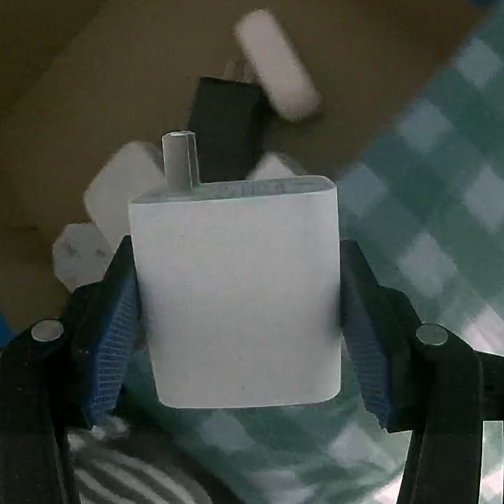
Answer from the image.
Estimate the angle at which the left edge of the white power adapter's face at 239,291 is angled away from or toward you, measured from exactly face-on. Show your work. Normal (right, down, forward): [-0.05, 0.27, -0.96]
Result: Away by 5 deg
